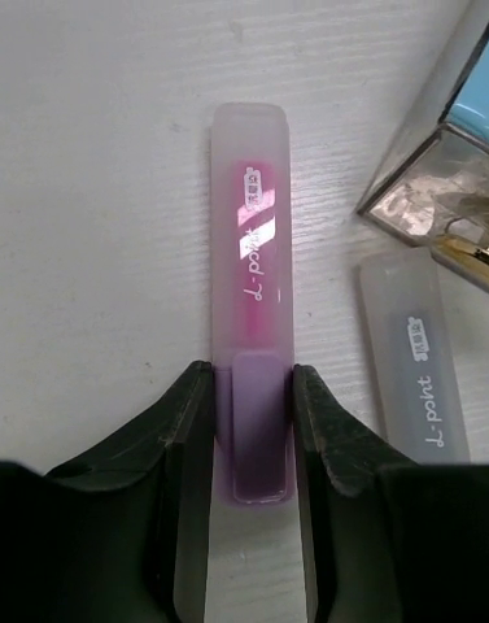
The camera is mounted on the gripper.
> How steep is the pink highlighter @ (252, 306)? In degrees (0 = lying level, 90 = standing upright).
1°
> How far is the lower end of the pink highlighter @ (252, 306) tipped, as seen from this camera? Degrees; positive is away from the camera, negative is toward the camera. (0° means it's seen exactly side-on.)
-8
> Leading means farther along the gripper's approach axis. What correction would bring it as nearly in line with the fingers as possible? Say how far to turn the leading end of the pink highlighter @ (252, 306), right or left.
turn it right by 1°
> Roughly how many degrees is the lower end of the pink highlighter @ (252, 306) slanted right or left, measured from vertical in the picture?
right by 1°
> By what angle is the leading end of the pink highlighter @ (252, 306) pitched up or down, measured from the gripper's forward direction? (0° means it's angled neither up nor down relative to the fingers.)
up by 33°
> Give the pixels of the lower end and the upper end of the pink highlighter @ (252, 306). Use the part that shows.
(254, 505) and (250, 104)
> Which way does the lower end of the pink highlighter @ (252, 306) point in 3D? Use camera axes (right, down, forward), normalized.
x=0.01, y=0.99, z=-0.11
